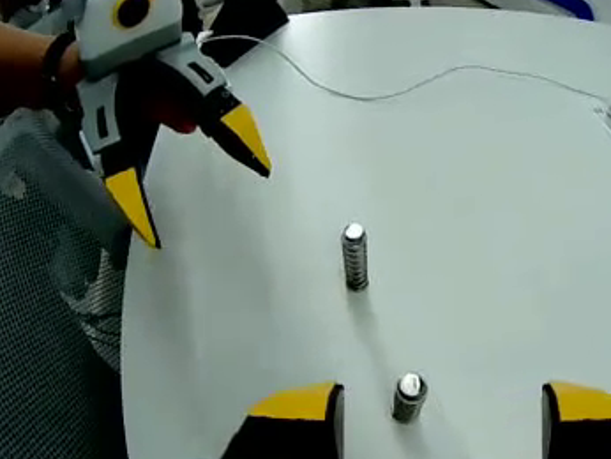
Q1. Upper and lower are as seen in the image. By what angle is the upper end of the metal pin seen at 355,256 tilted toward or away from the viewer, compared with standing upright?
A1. Away from the viewer by 1 degree.

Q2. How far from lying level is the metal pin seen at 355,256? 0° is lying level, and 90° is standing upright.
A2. 88 degrees.

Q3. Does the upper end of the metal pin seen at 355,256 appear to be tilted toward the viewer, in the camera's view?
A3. Yes.

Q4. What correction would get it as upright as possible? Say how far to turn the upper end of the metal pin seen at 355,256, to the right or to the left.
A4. Turn it to the right by 1 degree.

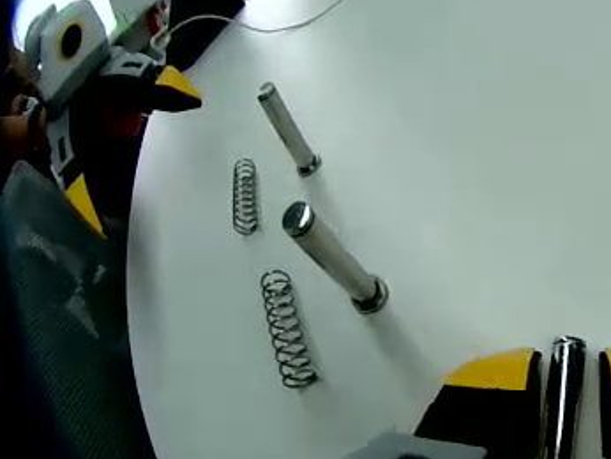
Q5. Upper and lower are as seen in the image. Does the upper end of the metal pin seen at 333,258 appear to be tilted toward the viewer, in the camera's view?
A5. Yes.

